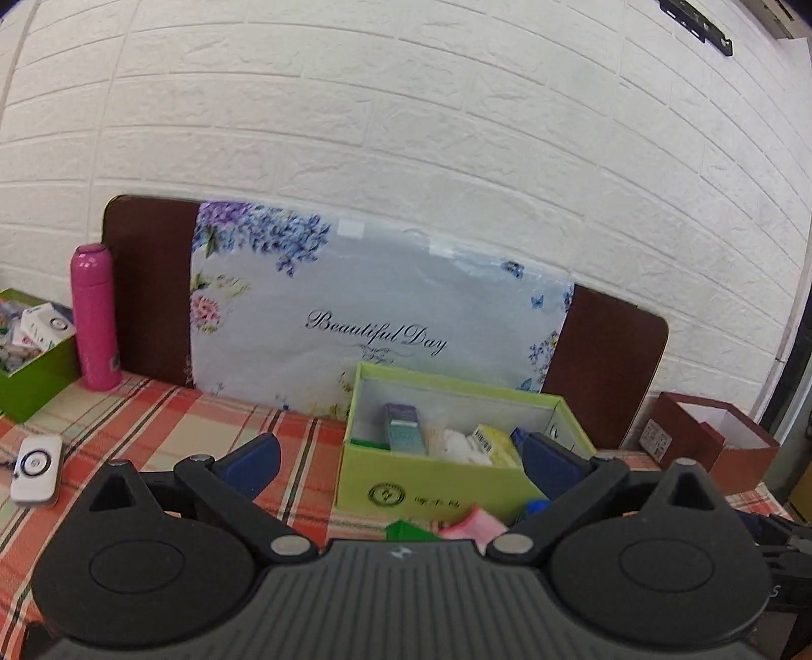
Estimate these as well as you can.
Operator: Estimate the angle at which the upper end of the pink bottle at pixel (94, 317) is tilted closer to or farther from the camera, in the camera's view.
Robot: closer to the camera by 23 degrees
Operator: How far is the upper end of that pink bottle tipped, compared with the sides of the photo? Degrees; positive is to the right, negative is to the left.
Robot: -3
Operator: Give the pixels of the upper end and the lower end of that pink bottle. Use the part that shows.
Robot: (94, 243) and (102, 390)
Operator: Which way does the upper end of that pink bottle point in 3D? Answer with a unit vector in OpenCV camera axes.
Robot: [0.26, -0.90, -0.34]
